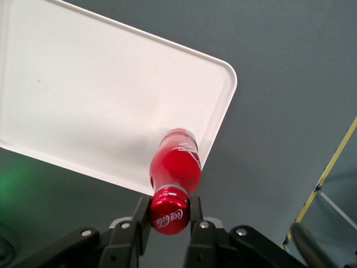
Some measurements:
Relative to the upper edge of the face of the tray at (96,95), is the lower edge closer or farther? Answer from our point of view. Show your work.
Normal (right, down, forward): (-0.04, 0.30, -0.95)
Result: farther
